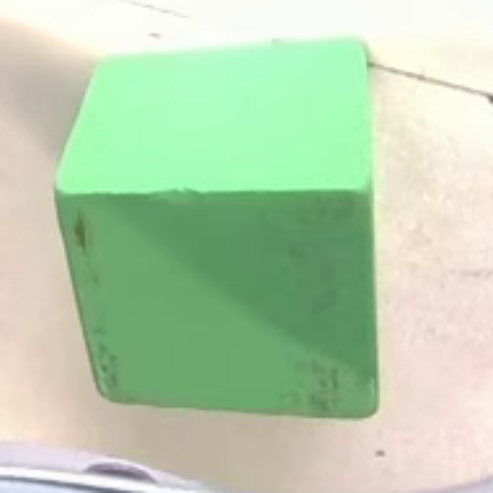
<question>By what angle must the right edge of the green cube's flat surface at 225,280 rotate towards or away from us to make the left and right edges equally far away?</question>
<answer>Turn it 6° away from us</answer>
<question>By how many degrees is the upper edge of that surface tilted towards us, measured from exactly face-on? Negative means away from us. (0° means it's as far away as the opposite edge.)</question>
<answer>38</answer>
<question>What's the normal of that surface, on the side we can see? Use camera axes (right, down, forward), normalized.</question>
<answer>[-0.07, 0.60, -0.80]</answer>
